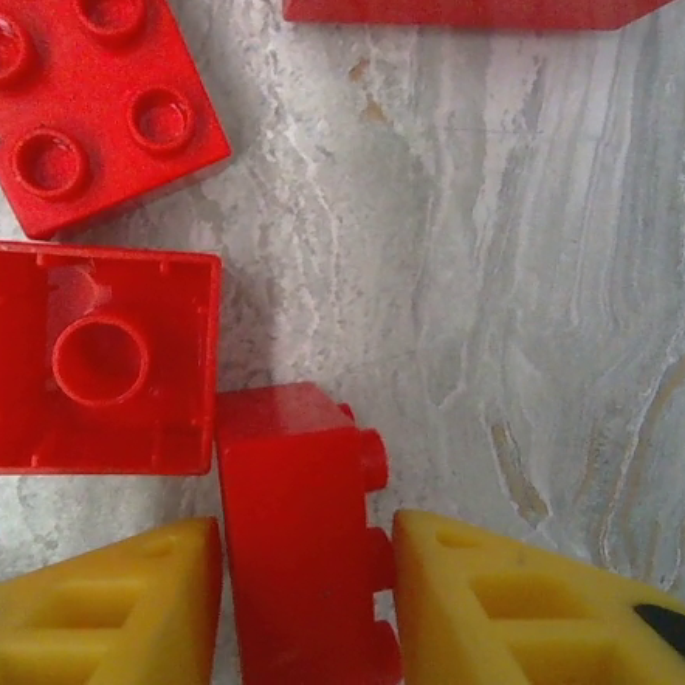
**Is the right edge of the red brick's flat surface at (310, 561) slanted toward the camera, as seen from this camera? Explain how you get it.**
Normal (right, down, forward): x=0.21, y=0.13, z=-0.97
Result: No

